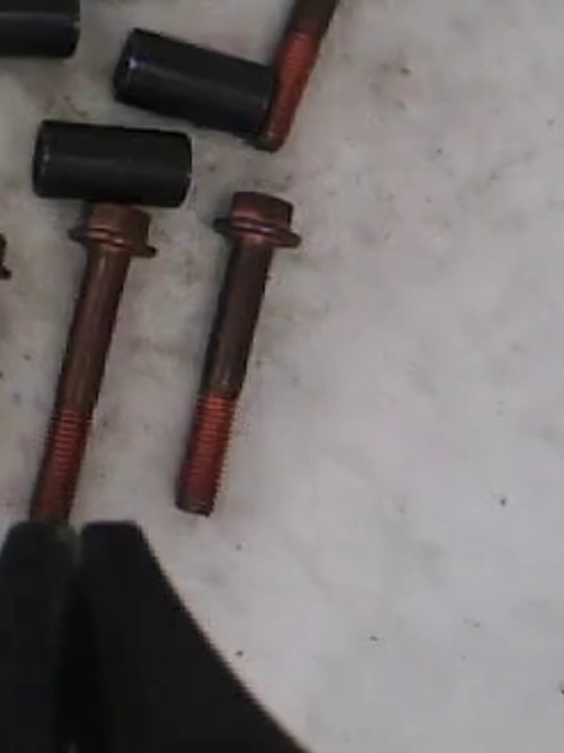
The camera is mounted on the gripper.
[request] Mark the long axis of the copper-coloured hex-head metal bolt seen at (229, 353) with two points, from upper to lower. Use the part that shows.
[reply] (266, 194) and (192, 513)
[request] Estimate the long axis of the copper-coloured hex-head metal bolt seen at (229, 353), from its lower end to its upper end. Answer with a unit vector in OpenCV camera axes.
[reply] [0.23, -0.97, 0.04]
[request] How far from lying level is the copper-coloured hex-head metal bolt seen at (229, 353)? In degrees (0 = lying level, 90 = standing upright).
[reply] 4°
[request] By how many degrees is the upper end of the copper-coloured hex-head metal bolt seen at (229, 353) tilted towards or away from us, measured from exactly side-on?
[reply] 3° away
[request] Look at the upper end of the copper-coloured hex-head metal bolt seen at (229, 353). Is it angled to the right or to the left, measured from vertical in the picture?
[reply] right
